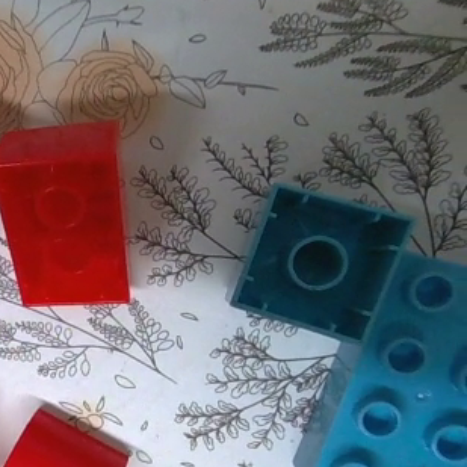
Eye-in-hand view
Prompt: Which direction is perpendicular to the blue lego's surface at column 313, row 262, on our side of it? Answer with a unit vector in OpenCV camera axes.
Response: [0.16, -0.09, -0.98]

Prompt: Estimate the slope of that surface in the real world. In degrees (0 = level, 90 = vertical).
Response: 5 deg.

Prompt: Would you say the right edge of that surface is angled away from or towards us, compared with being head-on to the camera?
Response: Away from us.

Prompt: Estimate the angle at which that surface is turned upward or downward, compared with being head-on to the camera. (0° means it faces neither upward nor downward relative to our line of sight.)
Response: 2 deg upward.

